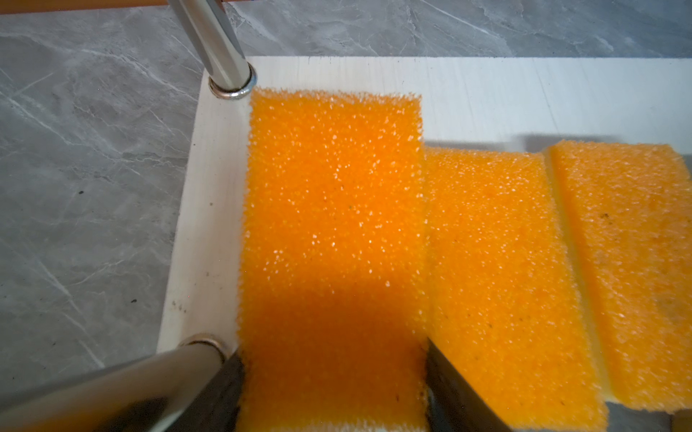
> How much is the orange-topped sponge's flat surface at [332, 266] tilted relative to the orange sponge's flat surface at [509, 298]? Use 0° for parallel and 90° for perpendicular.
6°
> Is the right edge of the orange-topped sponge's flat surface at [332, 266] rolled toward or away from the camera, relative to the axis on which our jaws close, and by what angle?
away by 4°
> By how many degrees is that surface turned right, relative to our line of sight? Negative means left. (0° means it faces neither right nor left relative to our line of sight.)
3
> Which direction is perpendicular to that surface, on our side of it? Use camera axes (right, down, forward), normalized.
[0.11, -0.20, -0.97]
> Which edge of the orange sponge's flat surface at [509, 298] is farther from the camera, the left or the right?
right
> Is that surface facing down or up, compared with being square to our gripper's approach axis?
up
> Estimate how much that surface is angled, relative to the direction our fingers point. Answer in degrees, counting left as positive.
-2
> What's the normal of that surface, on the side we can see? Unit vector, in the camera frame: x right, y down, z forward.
[0.07, -0.29, -0.96]
